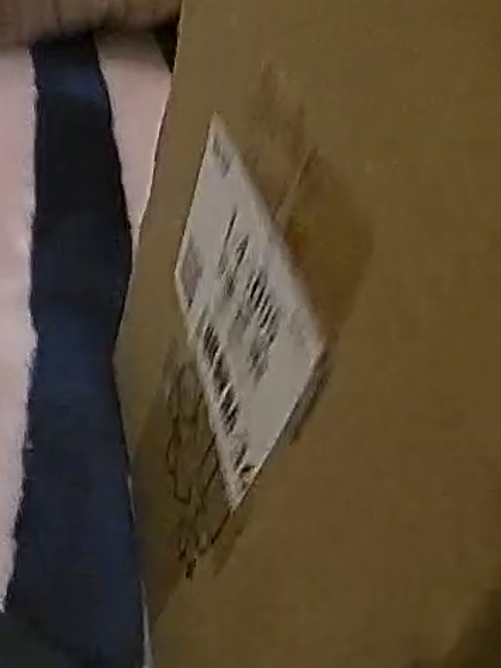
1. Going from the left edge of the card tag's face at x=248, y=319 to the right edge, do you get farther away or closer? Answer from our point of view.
Closer
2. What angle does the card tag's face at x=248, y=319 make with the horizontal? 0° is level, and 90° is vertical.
88°
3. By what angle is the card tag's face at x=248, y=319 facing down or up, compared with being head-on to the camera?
Up by 5°
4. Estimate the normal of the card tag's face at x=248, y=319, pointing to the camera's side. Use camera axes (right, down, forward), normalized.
x=-0.91, y=-0.03, z=-0.42
